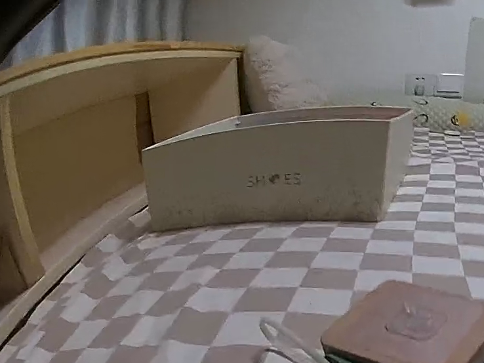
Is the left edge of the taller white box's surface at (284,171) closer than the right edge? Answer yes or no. No.
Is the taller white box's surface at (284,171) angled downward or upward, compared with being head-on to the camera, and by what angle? 12° down.
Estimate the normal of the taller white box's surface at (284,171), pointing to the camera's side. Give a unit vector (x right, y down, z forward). (-0.44, 0.23, -0.87)
